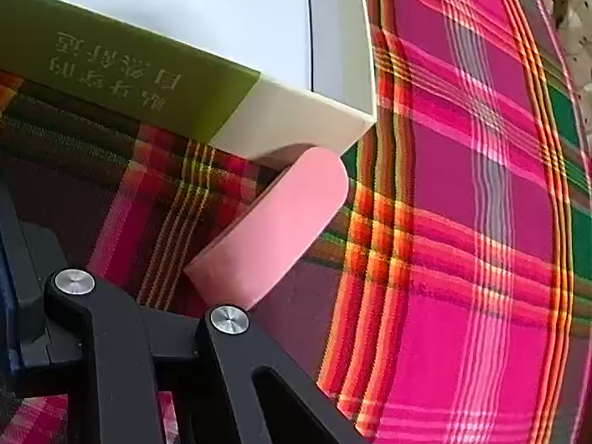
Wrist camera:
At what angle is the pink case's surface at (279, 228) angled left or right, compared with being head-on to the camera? Right by 27 deg
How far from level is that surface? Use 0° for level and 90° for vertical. 8 deg
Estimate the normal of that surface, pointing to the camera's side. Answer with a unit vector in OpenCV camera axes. (0.47, -0.21, -0.86)
